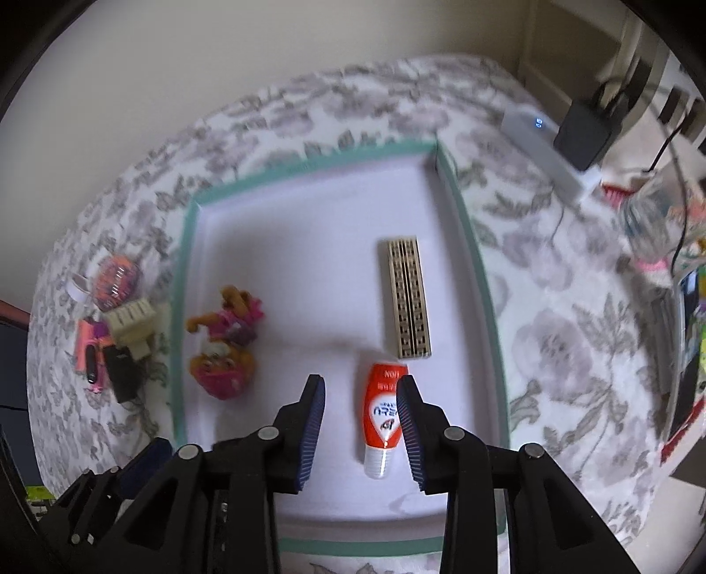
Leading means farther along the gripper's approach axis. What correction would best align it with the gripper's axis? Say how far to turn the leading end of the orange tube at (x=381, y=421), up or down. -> turn it 66 degrees down
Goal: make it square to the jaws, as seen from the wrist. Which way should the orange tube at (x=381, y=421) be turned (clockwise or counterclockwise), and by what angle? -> turn it 2 degrees counterclockwise
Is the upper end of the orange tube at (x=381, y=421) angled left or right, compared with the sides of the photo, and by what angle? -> 3 degrees right
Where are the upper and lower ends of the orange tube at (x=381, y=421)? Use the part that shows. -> (x=383, y=363) and (x=378, y=478)
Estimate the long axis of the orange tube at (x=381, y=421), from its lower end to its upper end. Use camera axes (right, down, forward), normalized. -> x=0.04, y=-0.97, z=0.25
